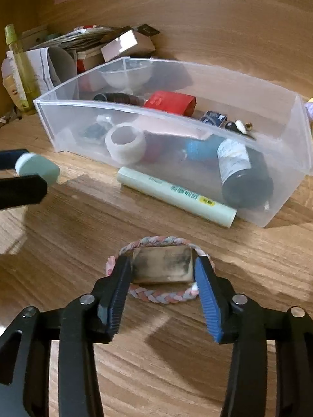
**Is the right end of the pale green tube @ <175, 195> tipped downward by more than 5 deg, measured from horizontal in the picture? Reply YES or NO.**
YES

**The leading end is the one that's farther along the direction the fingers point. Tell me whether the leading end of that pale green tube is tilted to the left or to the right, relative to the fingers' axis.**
left

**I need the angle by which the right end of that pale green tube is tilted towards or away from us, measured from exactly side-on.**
towards by 18 deg

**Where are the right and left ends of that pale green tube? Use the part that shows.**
<233, 220> and <117, 172>

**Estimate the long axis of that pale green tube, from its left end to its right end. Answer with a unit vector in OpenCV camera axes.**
x=0.86, y=0.38, z=-0.34

